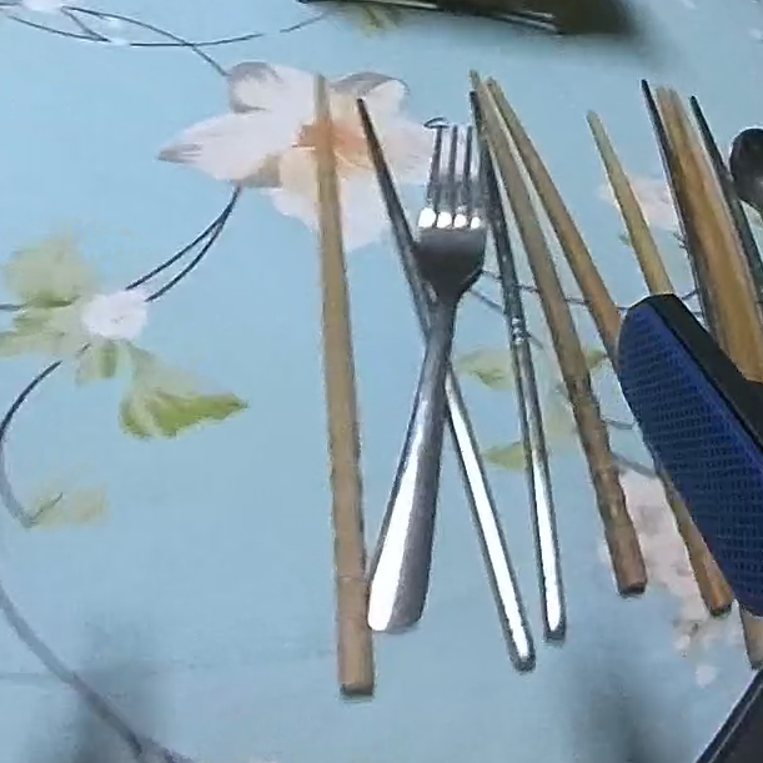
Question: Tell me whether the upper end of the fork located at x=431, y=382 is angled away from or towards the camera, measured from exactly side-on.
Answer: Away

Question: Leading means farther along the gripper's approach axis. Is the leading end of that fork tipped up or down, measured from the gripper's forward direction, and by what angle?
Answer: Up by 20°

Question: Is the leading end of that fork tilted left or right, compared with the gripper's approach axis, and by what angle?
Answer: Right by 14°

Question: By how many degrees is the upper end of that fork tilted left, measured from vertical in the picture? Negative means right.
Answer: -8

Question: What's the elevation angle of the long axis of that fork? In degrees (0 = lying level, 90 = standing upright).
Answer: 0°

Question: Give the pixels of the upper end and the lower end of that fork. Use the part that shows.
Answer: x=460, y=125 and x=390, y=632

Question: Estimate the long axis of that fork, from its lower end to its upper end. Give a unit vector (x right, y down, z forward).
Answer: x=0.14, y=-0.83, z=0.54

